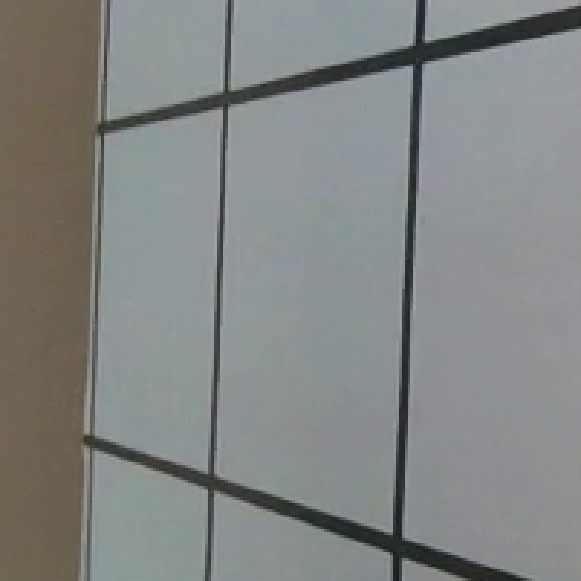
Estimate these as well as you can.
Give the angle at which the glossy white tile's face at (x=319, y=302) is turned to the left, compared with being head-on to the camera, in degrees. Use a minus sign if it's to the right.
66

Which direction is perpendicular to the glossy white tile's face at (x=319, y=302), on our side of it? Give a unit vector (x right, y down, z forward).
x=-0.92, y=-0.05, z=-0.39

